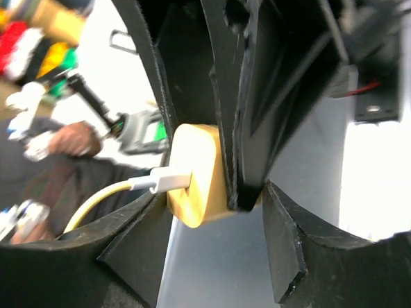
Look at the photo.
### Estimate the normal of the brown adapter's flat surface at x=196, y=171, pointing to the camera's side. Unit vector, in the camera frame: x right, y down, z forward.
x=-0.67, y=0.04, z=-0.74

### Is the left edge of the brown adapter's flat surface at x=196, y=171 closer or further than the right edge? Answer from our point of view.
further

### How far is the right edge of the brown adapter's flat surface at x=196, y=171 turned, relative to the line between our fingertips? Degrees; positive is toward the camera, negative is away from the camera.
36

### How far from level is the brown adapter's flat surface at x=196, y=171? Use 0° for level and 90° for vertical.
22 deg

